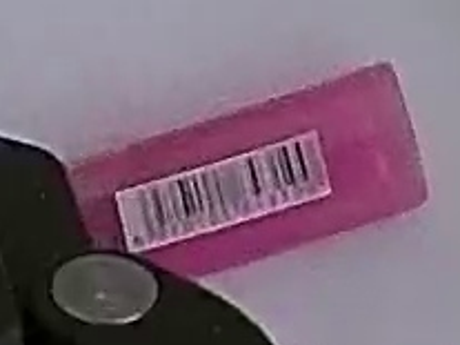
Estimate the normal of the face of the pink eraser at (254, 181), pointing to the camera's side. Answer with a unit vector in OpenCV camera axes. [-0.03, 0.01, -1.00]
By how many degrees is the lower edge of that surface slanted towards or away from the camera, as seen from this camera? away by 1°
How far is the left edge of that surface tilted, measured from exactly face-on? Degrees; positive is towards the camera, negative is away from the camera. -1
